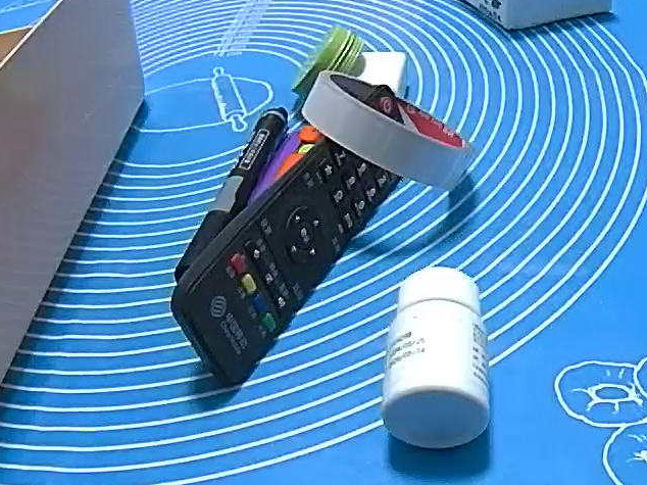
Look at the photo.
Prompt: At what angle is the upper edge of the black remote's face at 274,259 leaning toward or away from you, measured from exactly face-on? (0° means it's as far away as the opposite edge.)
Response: toward by 3°

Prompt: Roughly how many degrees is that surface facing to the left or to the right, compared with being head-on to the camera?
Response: right by 48°

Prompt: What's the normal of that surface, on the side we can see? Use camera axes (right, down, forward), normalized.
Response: [0.78, 0.03, -0.62]

